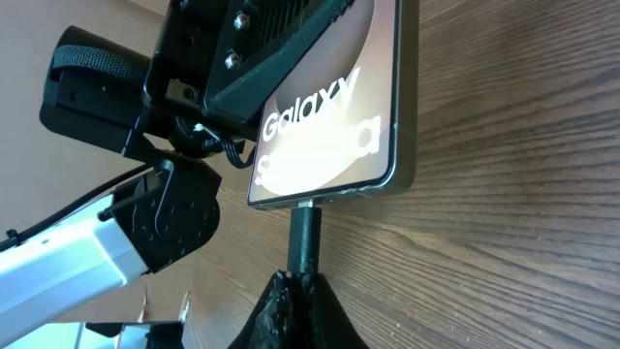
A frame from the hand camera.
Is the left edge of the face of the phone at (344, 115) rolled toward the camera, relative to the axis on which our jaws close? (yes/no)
No
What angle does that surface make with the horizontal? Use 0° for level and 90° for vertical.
4°
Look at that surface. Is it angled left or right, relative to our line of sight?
Left
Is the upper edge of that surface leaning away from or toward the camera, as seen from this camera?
Away
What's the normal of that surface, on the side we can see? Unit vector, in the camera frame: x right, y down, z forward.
(-0.79, -0.25, -0.55)
